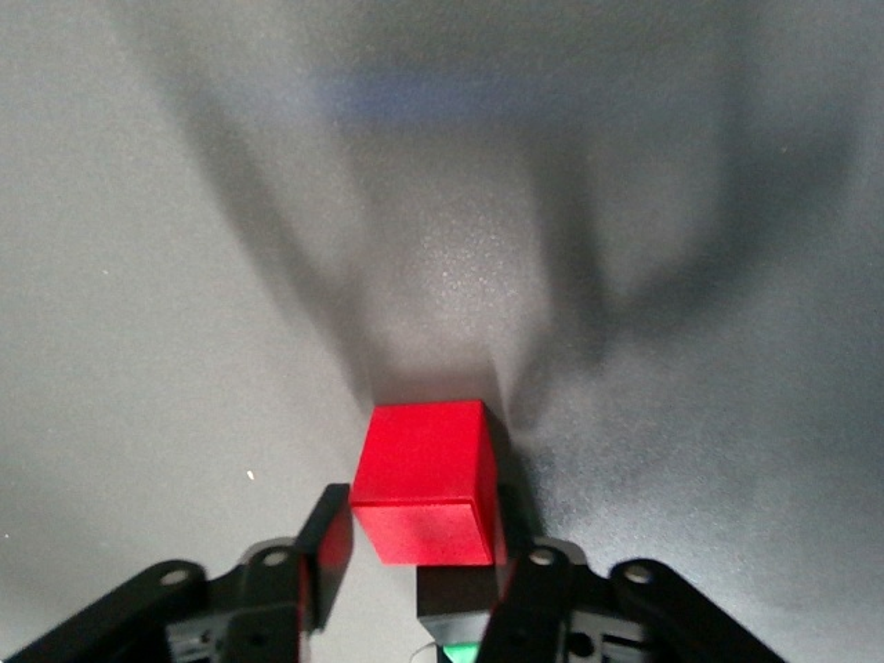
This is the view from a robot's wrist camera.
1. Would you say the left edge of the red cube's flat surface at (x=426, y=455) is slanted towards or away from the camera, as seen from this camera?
away from the camera
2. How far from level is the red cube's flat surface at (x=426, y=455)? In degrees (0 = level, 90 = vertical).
85 deg
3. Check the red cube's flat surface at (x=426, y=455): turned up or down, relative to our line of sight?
up
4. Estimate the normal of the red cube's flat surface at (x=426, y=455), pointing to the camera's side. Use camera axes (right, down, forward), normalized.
x=-0.18, y=-0.73, z=-0.65
